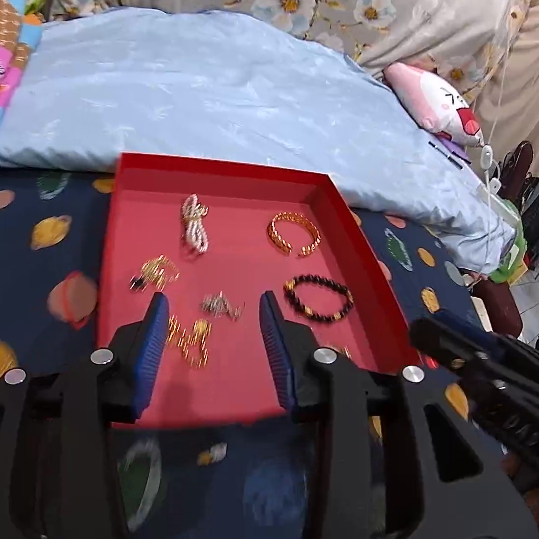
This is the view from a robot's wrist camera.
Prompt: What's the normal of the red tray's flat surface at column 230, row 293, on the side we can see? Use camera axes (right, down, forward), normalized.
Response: [0.36, -0.55, -0.75]

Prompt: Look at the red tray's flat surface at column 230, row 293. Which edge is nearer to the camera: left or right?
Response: Left

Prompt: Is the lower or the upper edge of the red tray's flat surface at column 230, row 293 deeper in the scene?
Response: Upper

